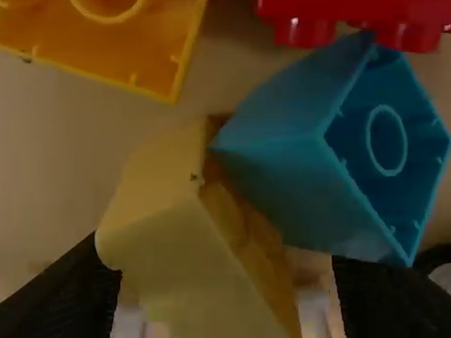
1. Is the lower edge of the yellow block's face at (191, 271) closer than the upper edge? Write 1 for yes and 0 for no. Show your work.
Normal (right, down, forward): x=-0.13, y=0.52, z=-0.84
Result: 0
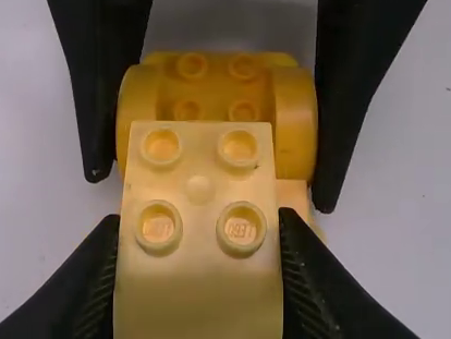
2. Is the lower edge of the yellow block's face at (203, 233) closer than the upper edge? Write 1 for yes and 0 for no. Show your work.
Normal (right, down, forward): x=0.05, y=-0.36, z=-0.93
Result: 1
